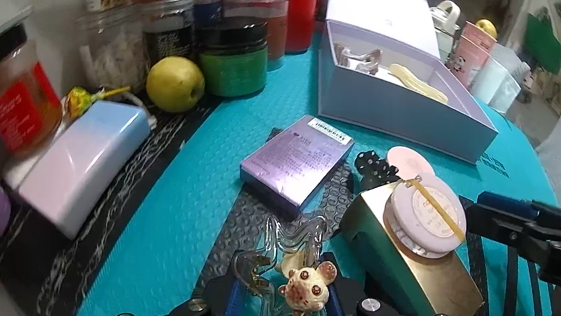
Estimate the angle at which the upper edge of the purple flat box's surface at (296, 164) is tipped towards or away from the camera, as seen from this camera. away from the camera by 44°
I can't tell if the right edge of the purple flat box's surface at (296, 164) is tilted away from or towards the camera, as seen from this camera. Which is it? away from the camera
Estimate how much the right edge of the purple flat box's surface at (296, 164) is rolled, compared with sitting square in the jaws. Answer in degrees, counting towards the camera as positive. -8
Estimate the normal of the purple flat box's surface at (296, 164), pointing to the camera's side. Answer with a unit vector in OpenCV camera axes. [0.15, -0.70, -0.70]
